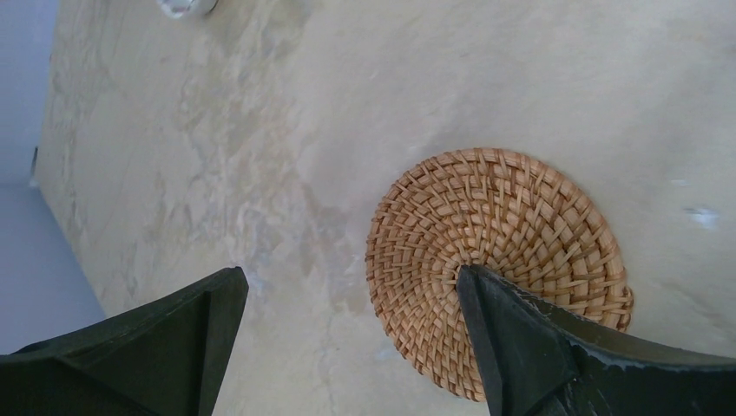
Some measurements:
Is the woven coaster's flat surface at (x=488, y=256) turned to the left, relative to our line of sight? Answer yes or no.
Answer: yes
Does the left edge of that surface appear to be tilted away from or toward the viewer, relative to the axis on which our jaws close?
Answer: away
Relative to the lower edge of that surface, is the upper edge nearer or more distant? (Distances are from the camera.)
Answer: nearer
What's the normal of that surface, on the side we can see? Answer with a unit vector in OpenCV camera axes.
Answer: (-0.55, 0.11, -0.83)
